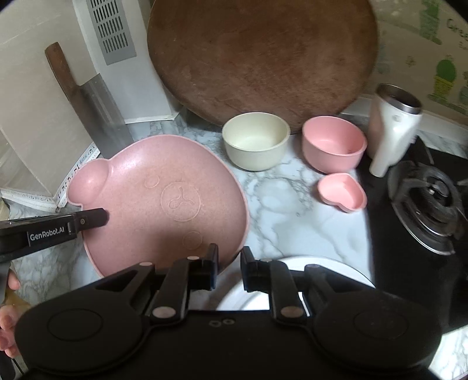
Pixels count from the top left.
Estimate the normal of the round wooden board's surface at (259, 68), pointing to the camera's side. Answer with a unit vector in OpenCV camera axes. [-0.07, 0.80, -0.59]
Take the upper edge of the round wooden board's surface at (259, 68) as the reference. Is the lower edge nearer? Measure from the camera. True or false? False
